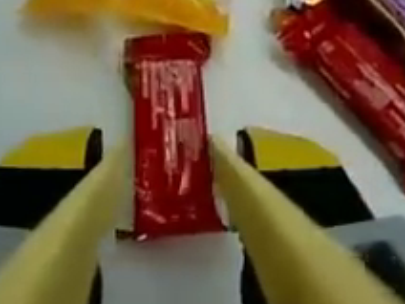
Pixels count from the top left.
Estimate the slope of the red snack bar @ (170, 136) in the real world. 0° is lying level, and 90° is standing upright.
6°
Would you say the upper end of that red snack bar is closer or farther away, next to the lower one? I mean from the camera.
farther away
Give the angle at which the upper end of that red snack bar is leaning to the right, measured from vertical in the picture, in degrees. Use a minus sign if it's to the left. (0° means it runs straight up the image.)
-5
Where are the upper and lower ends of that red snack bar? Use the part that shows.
(162, 31) and (179, 238)
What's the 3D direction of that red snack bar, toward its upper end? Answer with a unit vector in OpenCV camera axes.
x=-0.12, y=-0.92, z=0.38
